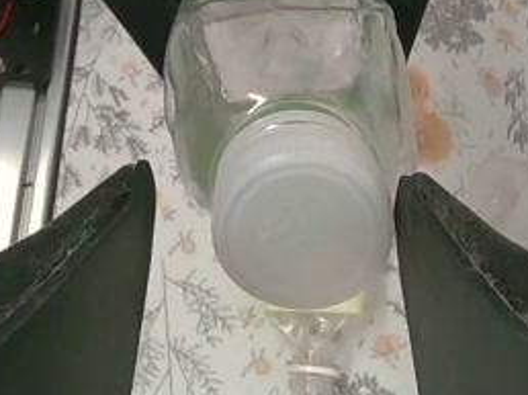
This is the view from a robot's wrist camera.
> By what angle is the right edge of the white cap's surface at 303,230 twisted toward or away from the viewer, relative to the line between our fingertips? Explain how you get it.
Normal (right, down, forward): x=0.02, y=0.47, z=-0.88
Line between the fingertips: x=1.00, y=0.01, z=-0.02
Result: away from the viewer by 3 degrees
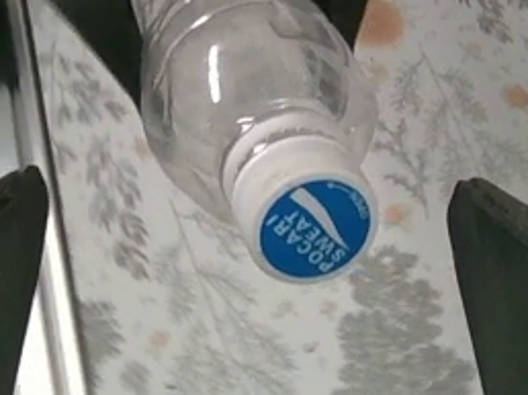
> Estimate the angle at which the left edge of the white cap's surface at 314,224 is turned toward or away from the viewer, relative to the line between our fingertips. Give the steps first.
Normal (right, down, forward): x=0.23, y=0.46, z=-0.86
Line between the fingertips: x=1.00, y=0.00, z=0.01
Result: toward the viewer by 13 degrees
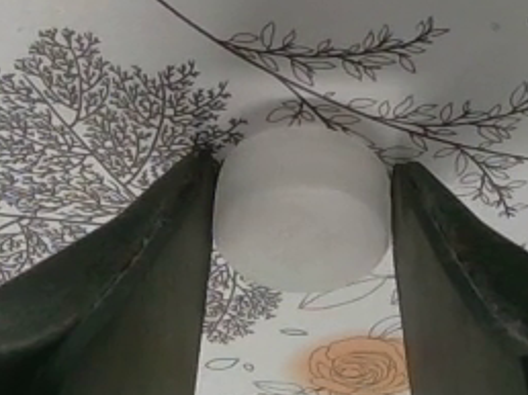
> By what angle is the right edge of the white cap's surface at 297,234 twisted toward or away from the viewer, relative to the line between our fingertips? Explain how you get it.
Normal (right, down, forward): x=-0.06, y=0.61, z=-0.79
Line between the fingertips: x=1.00, y=0.01, z=-0.06
Result: 0 degrees
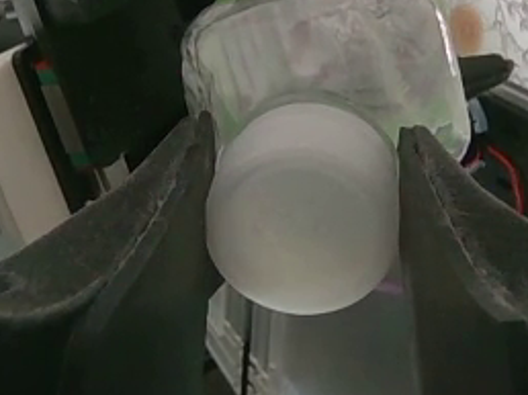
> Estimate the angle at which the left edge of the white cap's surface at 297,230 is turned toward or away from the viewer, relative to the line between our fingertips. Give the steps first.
Normal (right, down, forward): x=-0.08, y=0.24, z=-0.97
Line between the fingertips: x=1.00, y=0.01, z=-0.07
Result: away from the viewer by 1 degree
